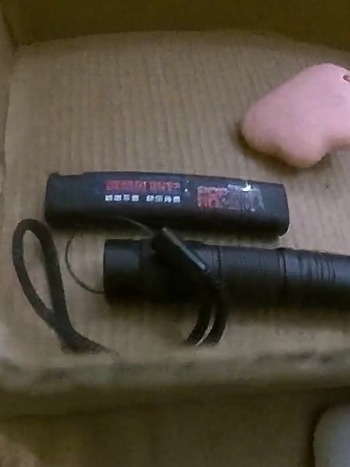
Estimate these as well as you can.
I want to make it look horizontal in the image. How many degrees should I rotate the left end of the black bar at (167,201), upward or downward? Turn it downward by 4 degrees.
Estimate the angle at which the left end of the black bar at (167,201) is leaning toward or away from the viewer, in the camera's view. Toward the viewer by 4 degrees.
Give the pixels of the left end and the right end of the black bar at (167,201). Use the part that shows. (43,197) and (290,216)
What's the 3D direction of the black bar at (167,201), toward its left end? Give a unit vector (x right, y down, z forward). [-0.99, -0.07, -0.09]
